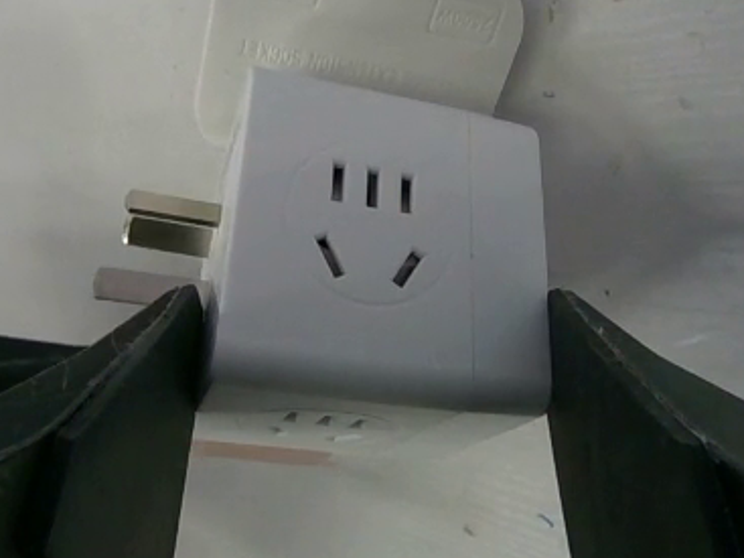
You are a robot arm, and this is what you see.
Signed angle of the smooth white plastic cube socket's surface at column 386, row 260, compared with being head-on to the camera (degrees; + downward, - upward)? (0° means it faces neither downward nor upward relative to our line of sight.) -25
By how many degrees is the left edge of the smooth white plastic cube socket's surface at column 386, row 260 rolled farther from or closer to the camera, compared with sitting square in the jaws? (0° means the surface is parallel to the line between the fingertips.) 17° closer to the camera
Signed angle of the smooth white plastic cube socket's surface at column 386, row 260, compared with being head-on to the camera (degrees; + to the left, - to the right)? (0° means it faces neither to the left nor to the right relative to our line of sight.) -18
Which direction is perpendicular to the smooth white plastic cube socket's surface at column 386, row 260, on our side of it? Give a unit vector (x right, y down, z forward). x=0.27, y=-0.38, z=-0.88
